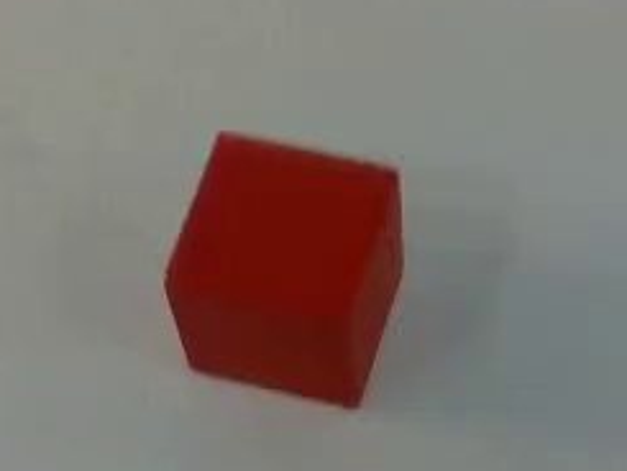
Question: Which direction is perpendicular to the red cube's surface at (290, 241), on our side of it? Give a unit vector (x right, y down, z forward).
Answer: (-0.08, -0.56, -0.83)

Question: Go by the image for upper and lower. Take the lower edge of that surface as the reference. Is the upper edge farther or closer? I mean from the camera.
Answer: farther

